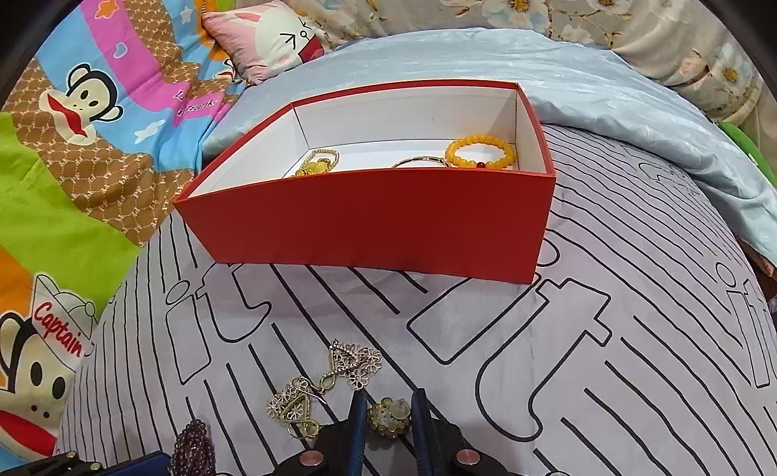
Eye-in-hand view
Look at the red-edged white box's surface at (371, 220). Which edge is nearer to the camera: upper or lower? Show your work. Normal (right, down, forward): [-0.25, 0.69, -0.68]
Result: upper
